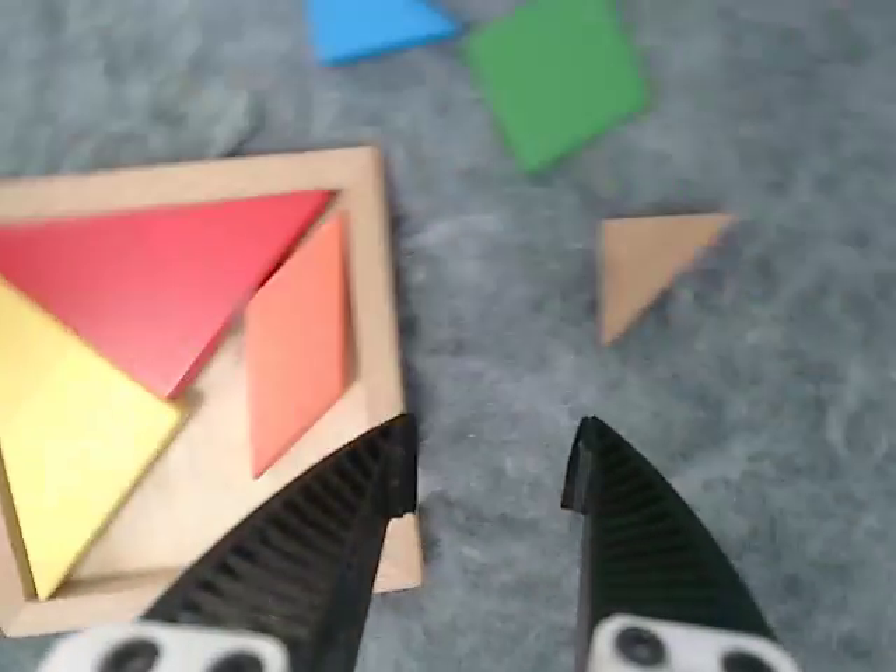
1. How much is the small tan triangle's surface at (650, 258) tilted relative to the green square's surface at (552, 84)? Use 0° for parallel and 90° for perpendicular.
3°
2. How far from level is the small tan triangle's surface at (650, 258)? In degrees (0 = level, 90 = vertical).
2°
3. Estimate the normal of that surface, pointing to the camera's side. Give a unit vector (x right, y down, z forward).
(-0.02, 0.20, -0.98)
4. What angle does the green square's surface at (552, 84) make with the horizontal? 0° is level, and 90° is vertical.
1°
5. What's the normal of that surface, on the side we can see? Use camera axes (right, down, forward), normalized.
(0.04, 0.18, -0.98)
